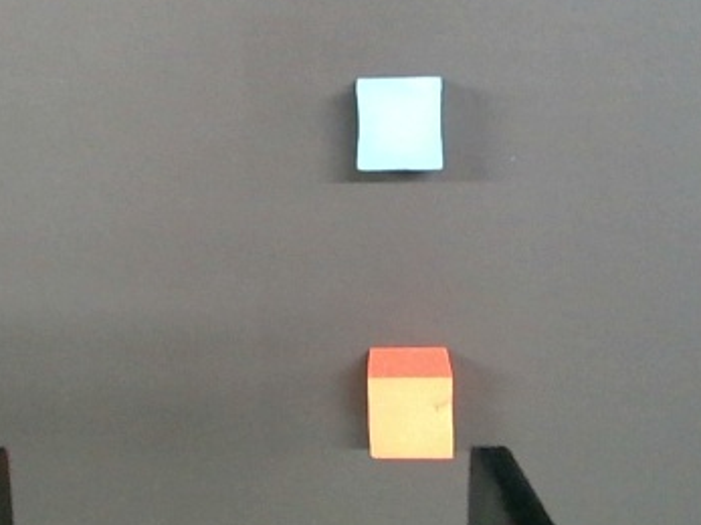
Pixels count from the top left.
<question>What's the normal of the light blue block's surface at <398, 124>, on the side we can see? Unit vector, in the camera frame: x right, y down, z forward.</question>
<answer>(-0.03, 0.24, -0.97)</answer>
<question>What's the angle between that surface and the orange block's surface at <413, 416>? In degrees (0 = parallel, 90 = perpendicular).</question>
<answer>1°</answer>
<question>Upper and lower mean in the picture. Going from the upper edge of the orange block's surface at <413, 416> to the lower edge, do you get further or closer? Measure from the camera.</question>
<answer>further</answer>
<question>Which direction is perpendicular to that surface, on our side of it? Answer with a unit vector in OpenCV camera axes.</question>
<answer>(-0.03, 0.25, -0.97)</answer>
